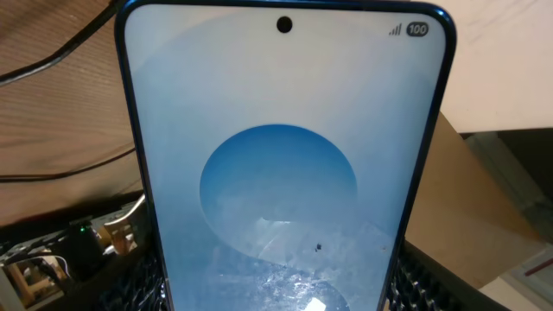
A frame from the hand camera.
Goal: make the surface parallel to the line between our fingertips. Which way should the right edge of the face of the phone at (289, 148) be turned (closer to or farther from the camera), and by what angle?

0 degrees

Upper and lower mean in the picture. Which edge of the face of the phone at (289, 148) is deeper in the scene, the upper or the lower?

The lower edge

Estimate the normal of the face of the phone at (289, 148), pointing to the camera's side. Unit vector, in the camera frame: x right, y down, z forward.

x=-0.02, y=0.39, z=-0.92

